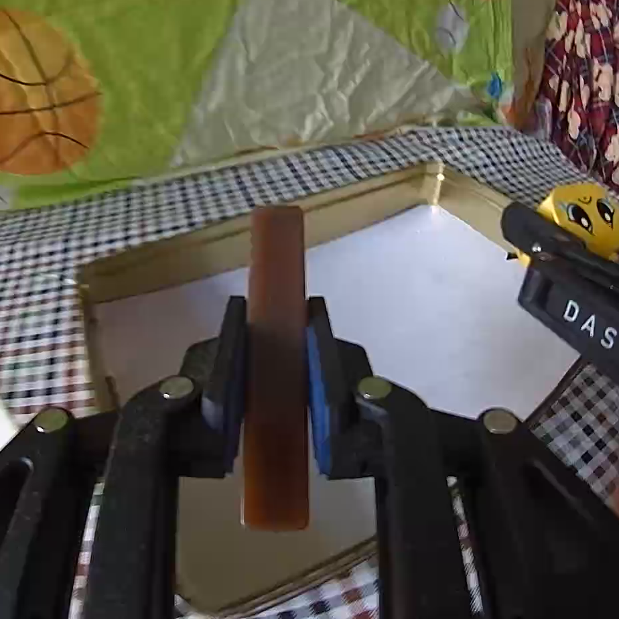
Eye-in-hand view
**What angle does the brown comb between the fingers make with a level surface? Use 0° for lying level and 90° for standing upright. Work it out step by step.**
Ends: lower (x=279, y=530); upper (x=275, y=206)
Axis, upper to lower (right, down, forward): [0.05, 0.91, -0.40]
Up: [0.00, -0.69, -0.72]
Result: 20 degrees

